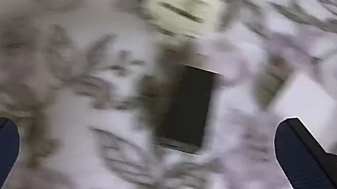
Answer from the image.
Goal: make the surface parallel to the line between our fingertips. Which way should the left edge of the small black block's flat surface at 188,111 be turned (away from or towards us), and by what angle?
0 deg
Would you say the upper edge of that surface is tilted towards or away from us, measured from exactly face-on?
away from us
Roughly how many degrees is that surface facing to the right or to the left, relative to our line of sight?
8 deg to the right
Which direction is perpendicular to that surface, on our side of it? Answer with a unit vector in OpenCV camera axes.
(0.08, -0.29, -0.95)
